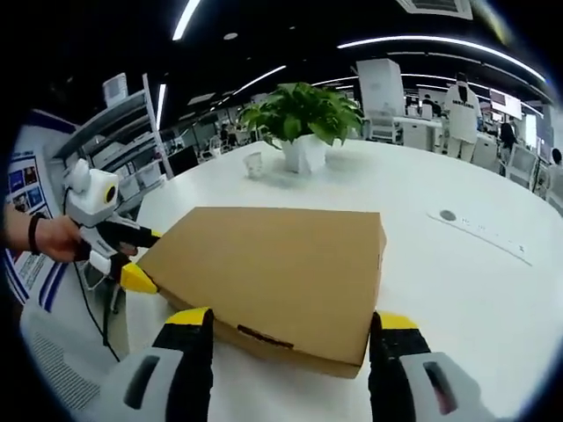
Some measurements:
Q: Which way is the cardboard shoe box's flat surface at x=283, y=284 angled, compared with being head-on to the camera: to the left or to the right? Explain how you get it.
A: Normal (right, down, forward): x=-0.21, y=-0.86, z=-0.46
Result: to the left
